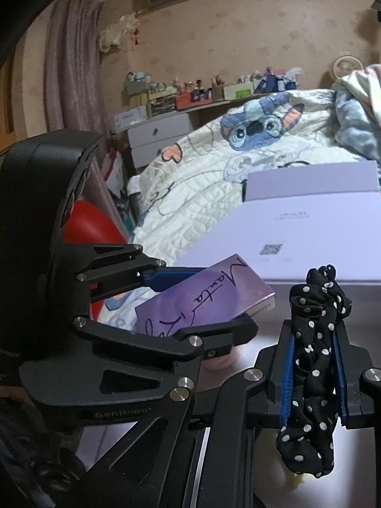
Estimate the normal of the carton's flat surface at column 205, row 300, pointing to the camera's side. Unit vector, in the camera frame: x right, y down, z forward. x=-0.28, y=-0.73, z=-0.62
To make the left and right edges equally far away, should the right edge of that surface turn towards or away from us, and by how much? turn it away from us by 19 degrees
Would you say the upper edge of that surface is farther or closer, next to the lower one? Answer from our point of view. farther
